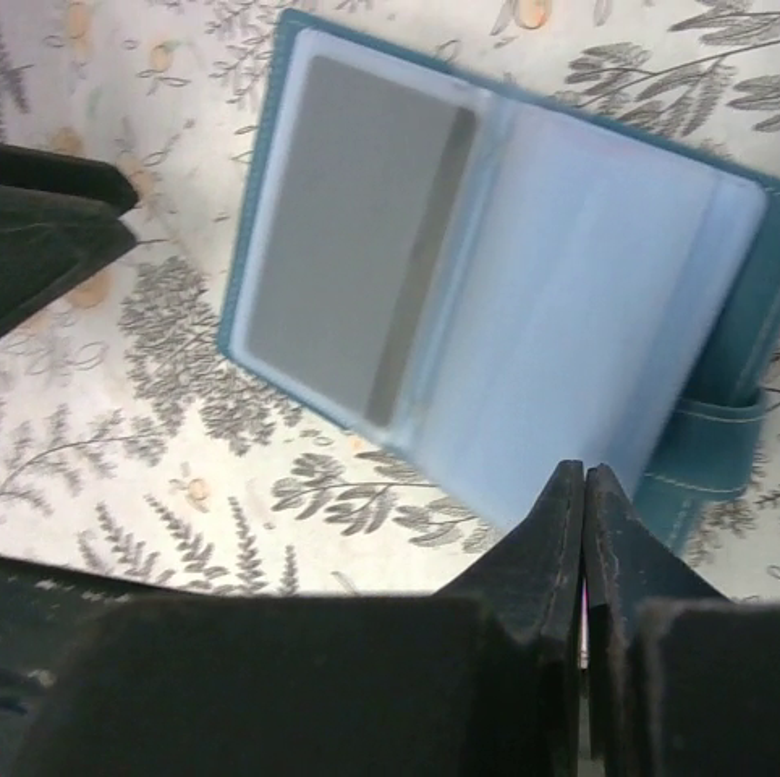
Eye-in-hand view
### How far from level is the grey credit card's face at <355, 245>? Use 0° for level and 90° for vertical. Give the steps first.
Normal (right, down, forward): x=-0.64, y=0.14, z=-0.75
Up: x=-0.63, y=0.12, z=-0.77
Result: 1°.

